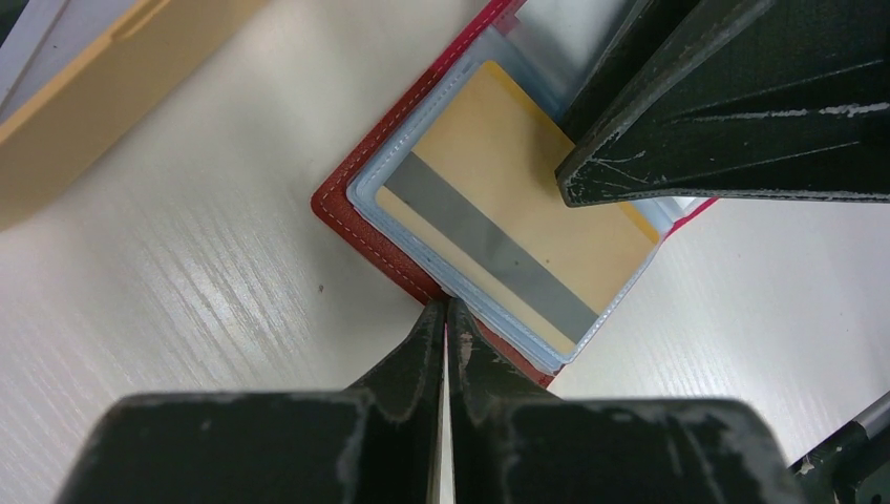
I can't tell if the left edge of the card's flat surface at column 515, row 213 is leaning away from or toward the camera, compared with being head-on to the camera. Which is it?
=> Toward.
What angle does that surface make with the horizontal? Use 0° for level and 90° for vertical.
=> 2 deg.
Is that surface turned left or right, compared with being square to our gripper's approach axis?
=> Right.
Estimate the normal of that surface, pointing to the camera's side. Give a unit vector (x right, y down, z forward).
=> [0.20, 0.11, -0.97]
